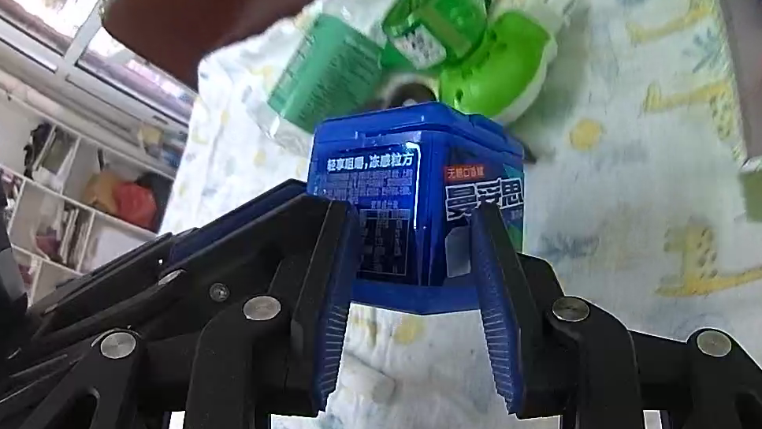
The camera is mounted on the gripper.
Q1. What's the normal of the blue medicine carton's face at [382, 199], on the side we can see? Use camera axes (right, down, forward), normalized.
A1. x=-0.69, y=-0.11, z=-0.72

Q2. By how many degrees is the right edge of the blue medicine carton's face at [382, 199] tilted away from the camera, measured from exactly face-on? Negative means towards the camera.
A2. -44

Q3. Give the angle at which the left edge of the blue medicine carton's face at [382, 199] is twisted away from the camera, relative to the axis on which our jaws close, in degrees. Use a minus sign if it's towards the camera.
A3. 40

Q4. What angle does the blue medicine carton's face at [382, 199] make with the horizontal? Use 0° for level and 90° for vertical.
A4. 11 degrees

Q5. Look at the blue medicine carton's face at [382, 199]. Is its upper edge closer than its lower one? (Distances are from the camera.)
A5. no

